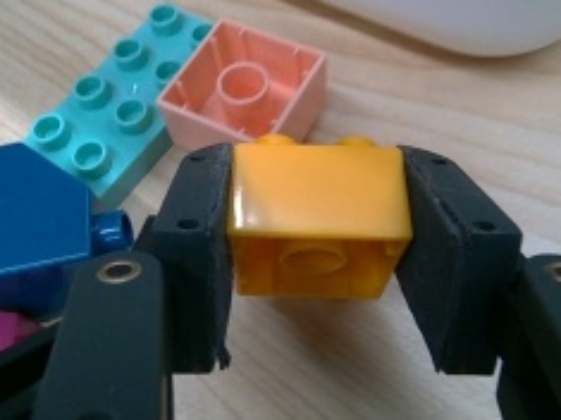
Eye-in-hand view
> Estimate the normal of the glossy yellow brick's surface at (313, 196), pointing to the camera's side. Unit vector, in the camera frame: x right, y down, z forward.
(0.07, -0.49, -0.87)
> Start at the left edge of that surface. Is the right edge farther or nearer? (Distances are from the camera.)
farther
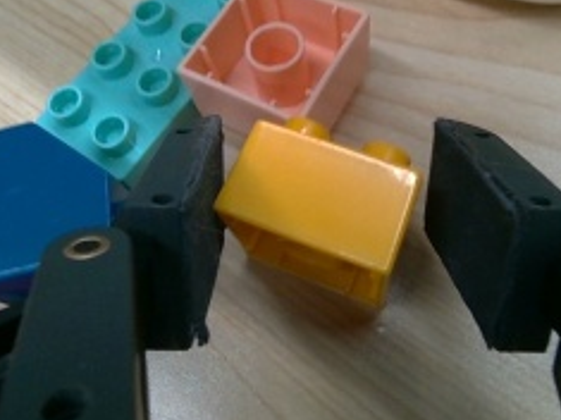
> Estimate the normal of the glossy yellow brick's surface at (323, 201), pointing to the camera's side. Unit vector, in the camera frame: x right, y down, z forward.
(-0.11, -0.33, -0.94)
